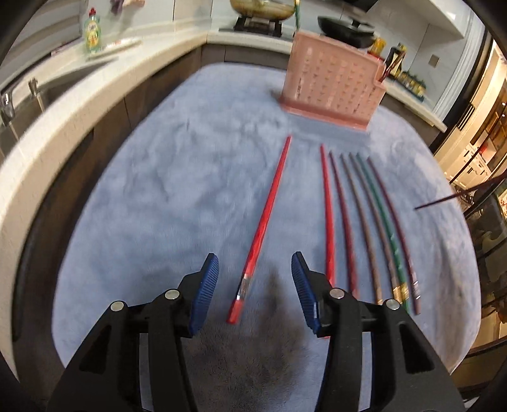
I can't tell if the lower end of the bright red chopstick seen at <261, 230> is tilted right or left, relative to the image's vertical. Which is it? Left.
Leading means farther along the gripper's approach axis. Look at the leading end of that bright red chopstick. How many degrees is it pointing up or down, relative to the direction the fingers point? Up by 39°.
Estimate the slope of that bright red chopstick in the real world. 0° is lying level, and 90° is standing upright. 0°.
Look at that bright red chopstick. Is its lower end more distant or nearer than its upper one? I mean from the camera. Nearer.
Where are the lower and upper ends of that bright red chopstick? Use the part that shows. <230, 323> and <289, 135>
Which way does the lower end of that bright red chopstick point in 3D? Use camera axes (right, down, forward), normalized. x=-0.28, y=0.78, z=-0.56
